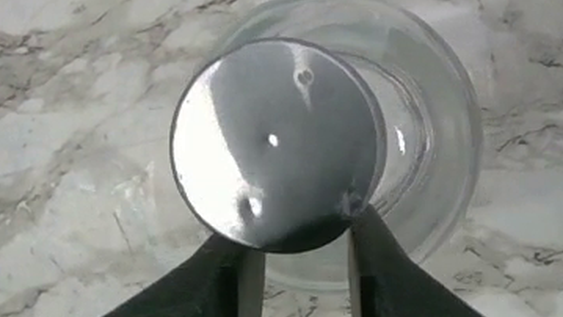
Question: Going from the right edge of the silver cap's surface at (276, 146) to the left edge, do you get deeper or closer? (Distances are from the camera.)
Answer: Deeper

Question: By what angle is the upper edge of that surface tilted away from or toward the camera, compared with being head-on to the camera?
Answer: 2° toward the camera

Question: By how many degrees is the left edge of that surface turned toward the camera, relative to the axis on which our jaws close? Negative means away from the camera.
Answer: -4

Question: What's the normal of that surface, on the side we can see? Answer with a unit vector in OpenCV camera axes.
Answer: x=-0.15, y=0.06, z=-0.99

